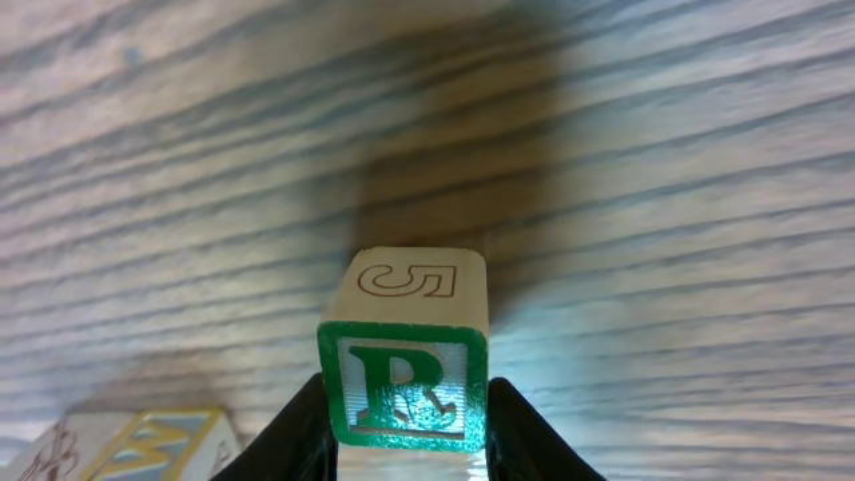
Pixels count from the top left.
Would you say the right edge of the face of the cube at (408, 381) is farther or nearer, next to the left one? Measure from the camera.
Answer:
Nearer
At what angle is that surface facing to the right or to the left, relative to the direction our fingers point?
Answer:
5 deg left
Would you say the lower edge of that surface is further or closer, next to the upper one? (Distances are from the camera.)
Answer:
Further
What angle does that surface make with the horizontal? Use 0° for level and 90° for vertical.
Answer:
3 deg
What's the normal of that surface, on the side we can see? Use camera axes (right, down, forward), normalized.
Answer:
[-0.08, 0.37, -0.93]
